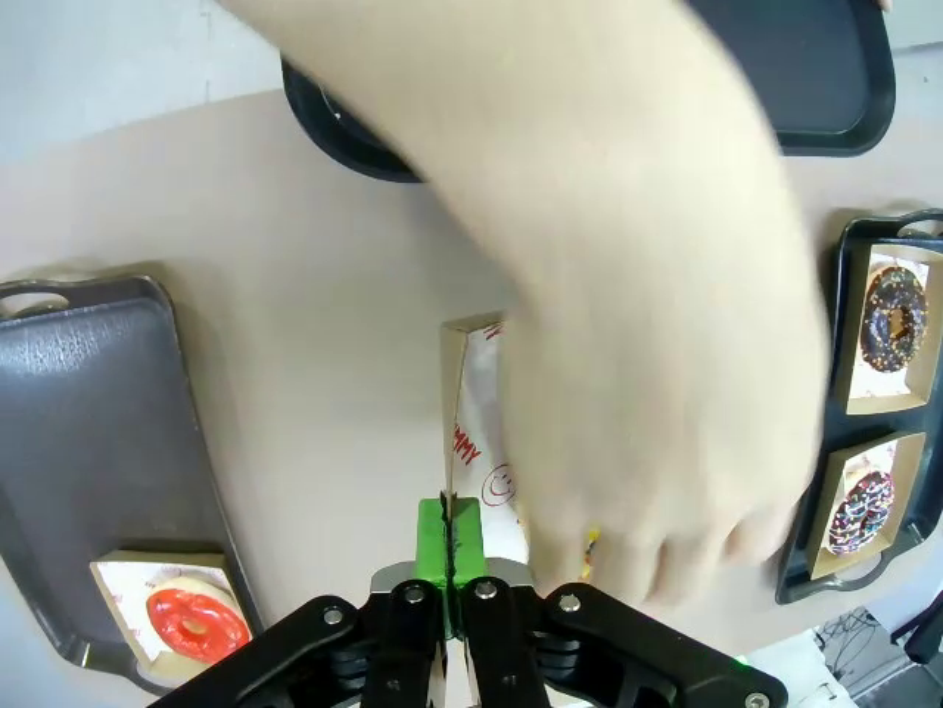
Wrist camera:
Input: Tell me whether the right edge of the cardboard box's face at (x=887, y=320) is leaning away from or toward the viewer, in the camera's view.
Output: Away
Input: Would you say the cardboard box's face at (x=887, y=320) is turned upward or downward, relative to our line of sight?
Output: Down
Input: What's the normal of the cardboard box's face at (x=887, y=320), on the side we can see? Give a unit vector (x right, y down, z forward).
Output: [0.10, 0.24, -0.97]
